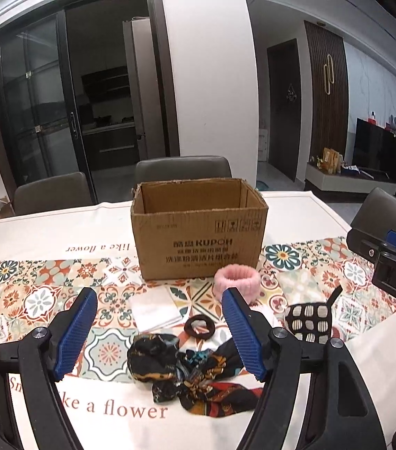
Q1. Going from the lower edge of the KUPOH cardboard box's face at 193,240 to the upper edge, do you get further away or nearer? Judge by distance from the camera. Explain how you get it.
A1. Normal (right, down, forward): [0.10, 0.54, -0.83]
Result: Nearer

